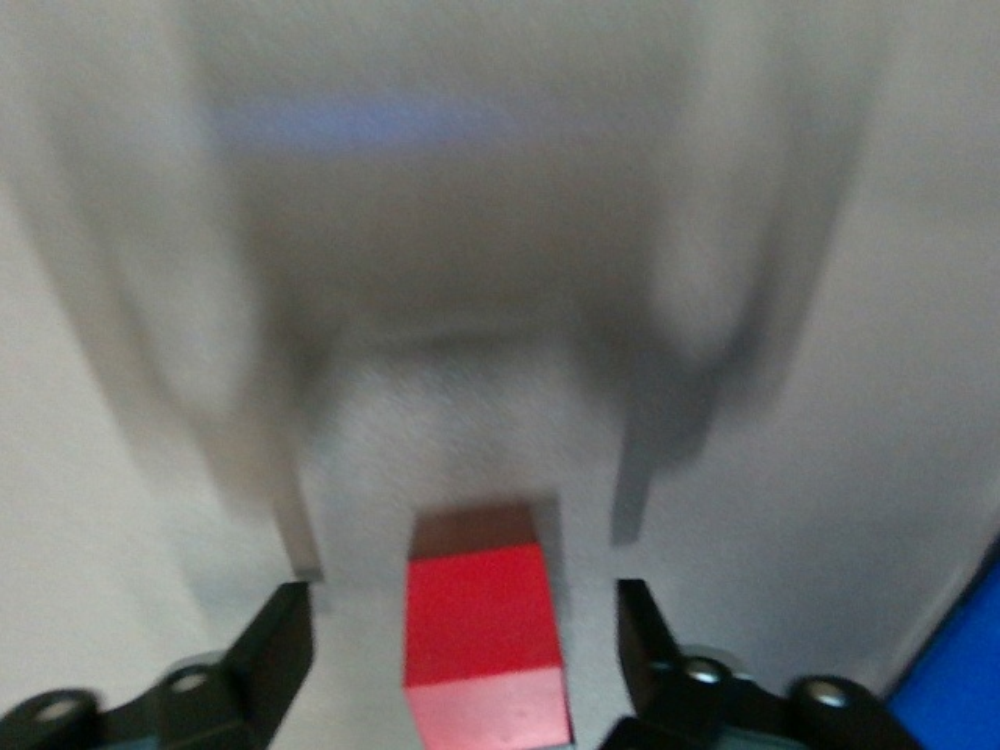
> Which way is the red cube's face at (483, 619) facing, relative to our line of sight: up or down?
Up.
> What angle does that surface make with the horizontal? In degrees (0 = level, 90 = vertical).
85°.
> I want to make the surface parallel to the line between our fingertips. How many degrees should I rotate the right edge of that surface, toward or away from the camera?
Turn it 4° away from the camera.
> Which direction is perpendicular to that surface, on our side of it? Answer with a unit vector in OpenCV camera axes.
[-0.07, -0.88, -0.48]
